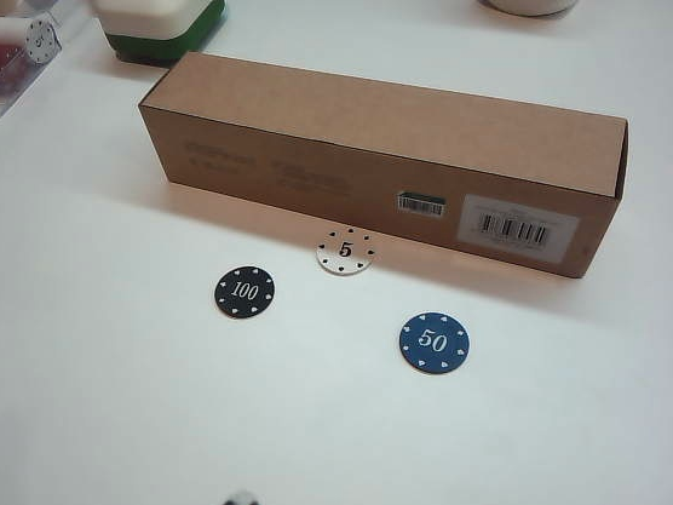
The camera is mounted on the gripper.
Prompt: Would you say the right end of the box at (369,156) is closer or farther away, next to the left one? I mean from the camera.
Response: Closer.

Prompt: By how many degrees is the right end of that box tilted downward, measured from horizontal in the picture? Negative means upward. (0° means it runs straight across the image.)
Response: 13

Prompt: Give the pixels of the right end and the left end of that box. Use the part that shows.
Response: (615,214) and (140,101)

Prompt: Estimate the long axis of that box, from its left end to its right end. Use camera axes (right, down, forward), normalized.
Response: (0.92, 0.28, -0.26)

